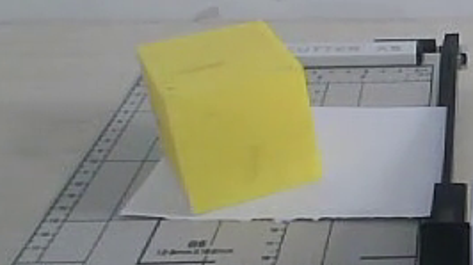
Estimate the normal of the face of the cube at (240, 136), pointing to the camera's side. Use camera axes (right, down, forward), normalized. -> (0.29, 0.37, -0.88)
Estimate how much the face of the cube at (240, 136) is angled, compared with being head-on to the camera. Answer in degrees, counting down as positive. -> 23
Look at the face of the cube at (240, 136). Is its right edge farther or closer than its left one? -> Farther.
